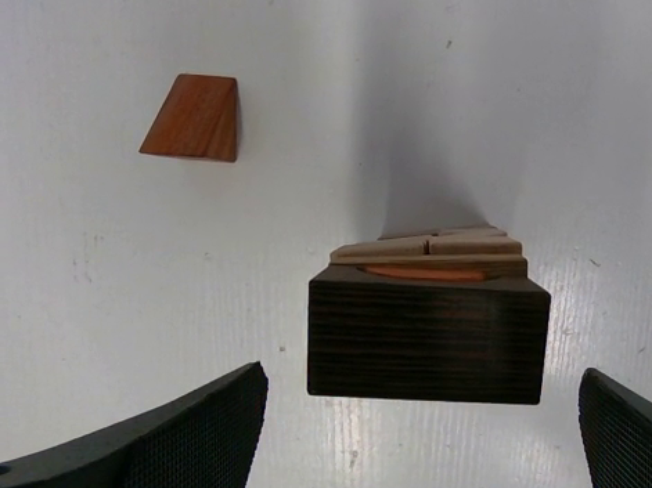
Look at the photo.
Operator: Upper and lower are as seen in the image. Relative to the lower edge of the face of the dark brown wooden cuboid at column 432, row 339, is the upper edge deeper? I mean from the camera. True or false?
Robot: False
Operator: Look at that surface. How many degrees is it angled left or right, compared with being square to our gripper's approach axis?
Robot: Right by 4°
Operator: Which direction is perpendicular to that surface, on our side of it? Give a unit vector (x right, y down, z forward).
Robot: (-0.16, 0.07, -0.98)
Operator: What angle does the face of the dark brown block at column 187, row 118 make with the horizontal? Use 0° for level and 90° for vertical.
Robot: 45°
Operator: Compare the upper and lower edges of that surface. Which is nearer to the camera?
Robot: The lower edge
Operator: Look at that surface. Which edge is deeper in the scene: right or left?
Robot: The left edge
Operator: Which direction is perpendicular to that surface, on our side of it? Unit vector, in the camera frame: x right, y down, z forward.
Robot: (-0.07, -0.64, -0.76)
